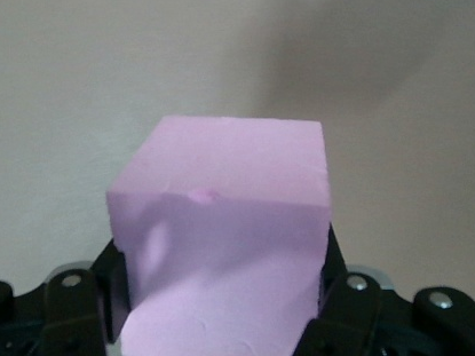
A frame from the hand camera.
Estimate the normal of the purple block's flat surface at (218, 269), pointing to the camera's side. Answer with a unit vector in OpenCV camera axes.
x=-0.13, y=0.44, z=-0.89
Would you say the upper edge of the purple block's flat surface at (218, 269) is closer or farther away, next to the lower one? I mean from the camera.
closer
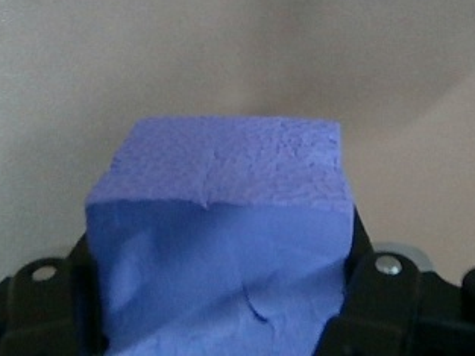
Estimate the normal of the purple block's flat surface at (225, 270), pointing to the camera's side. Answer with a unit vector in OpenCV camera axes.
x=-0.04, y=0.38, z=-0.92
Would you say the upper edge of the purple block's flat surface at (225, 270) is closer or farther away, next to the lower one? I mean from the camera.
closer
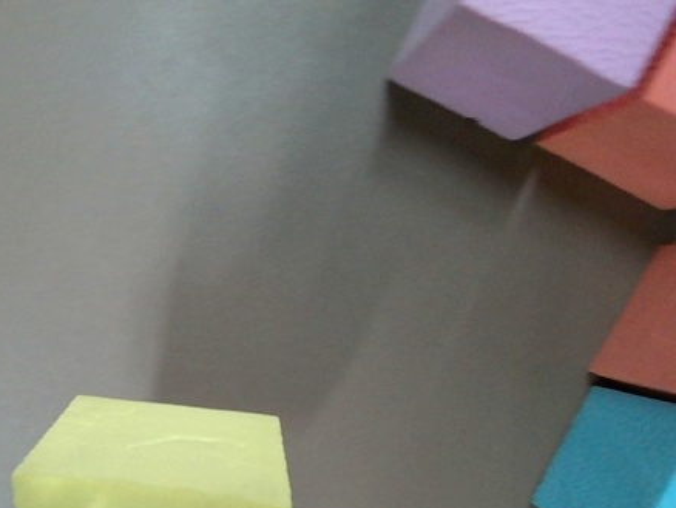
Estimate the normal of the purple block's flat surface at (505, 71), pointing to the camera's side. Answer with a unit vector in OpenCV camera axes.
x=-0.42, y=0.89, z=-0.16
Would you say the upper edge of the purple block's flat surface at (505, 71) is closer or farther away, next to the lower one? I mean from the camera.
closer
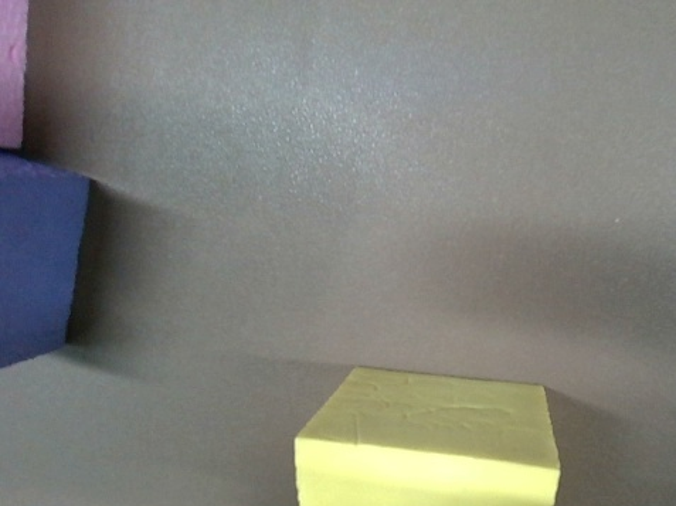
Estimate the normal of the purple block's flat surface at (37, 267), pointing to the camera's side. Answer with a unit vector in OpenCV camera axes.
x=0.92, y=0.31, z=-0.24
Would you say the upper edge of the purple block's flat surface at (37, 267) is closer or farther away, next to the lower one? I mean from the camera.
closer
